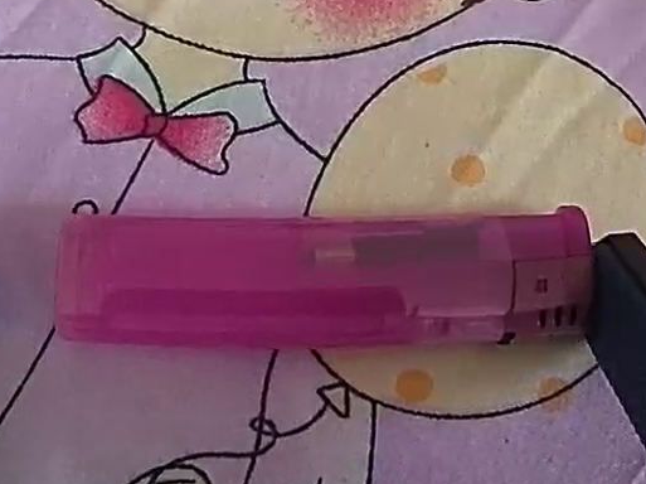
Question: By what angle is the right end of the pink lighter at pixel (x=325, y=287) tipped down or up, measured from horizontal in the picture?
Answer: 2 deg up

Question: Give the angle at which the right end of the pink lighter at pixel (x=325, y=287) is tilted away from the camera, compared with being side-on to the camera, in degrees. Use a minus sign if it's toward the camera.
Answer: 6

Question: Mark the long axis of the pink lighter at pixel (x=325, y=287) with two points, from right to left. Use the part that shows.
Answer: (x=594, y=265) and (x=54, y=287)

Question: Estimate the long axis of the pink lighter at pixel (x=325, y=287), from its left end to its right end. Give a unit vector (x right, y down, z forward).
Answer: x=0.99, y=-0.03, z=0.10

